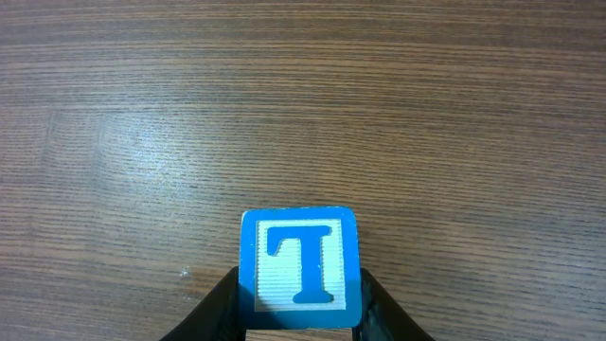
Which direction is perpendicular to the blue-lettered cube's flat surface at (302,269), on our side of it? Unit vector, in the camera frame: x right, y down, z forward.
[-0.02, -0.26, -0.97]
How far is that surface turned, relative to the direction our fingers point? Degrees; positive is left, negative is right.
2
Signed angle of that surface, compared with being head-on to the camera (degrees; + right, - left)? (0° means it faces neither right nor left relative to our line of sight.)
-1
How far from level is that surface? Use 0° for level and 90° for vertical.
8 degrees
